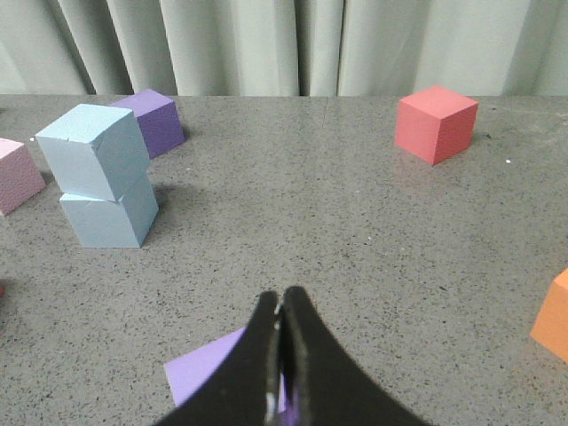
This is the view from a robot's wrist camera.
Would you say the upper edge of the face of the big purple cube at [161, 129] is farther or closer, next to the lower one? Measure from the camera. Closer
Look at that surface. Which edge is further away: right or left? The right edge
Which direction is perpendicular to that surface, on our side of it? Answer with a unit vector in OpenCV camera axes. x=0.73, y=0.41, z=-0.55
